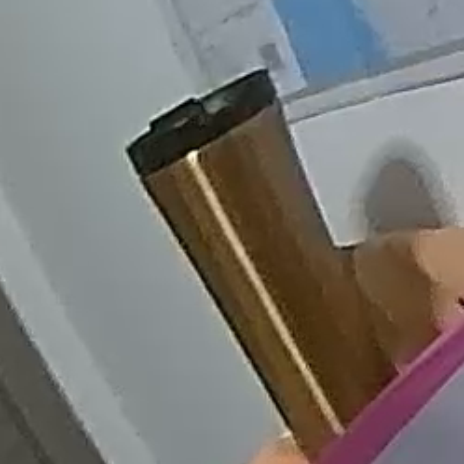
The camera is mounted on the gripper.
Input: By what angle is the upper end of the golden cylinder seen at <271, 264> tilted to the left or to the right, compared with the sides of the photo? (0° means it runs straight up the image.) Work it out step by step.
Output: Ends: upper <193, 98>; lower <357, 428>
Result: 26 deg to the left.
